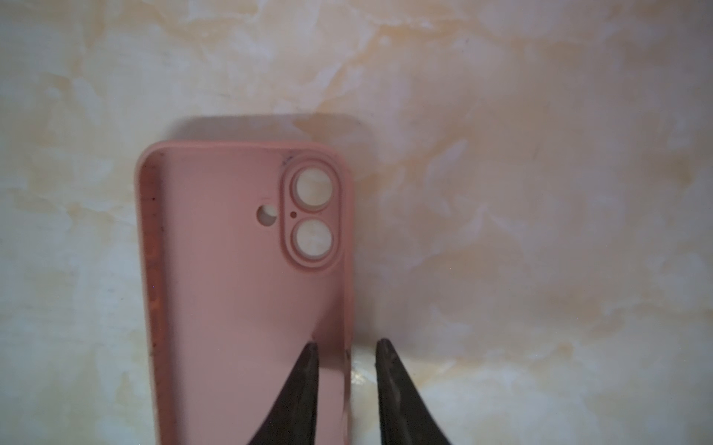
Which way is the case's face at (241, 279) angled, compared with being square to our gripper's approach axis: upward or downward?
up
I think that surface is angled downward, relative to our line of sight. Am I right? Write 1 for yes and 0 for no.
1
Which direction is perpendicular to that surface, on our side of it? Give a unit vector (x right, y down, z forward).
(0.02, 0.16, -0.99)
